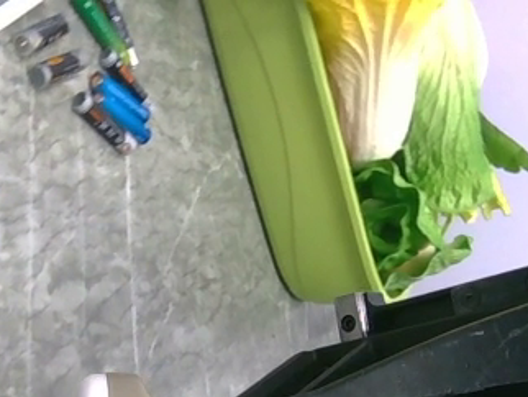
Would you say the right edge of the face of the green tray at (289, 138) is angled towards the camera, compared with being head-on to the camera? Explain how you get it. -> Normal (right, down, forward): (-0.56, 0.17, -0.81)
Result: Yes
